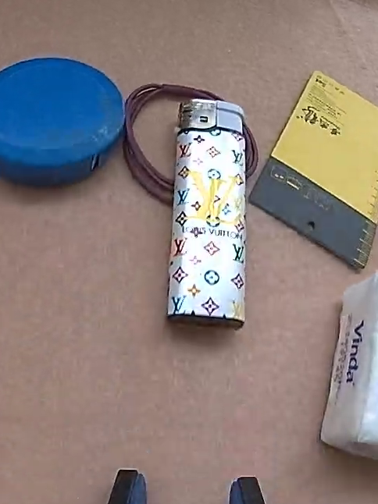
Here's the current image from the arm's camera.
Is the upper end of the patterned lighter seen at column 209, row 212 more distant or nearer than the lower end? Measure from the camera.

more distant

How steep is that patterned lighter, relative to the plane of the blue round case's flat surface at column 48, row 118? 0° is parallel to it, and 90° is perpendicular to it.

1°

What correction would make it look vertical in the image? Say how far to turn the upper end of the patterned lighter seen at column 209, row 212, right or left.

turn it 2° left

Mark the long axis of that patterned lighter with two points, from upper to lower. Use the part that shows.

column 212, row 99 and column 205, row 326

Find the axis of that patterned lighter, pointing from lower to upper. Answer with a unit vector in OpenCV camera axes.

(0.04, -0.90, 0.43)

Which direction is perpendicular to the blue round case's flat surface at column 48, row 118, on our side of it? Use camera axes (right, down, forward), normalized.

(0.29, -0.41, -0.86)

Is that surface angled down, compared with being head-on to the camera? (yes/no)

no

